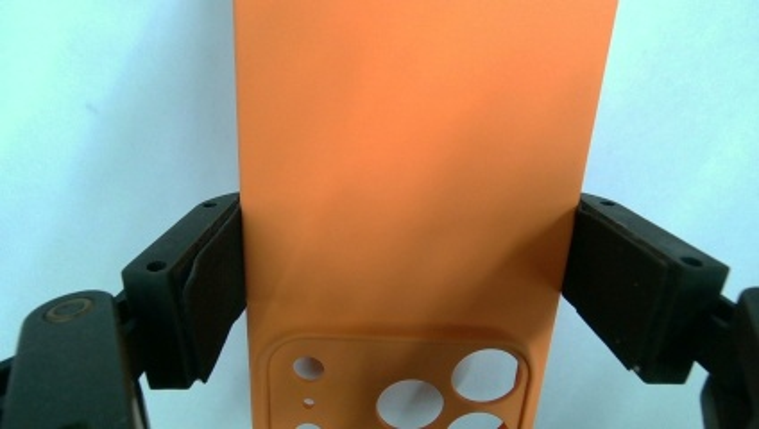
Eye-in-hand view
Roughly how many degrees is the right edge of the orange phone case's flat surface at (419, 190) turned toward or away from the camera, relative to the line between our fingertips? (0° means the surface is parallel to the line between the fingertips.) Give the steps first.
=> Normal (right, down, forward): (0.03, 0.26, -0.97)
Line between the fingertips: (1.00, 0.00, 0.00)
Result: 2 degrees away from the camera
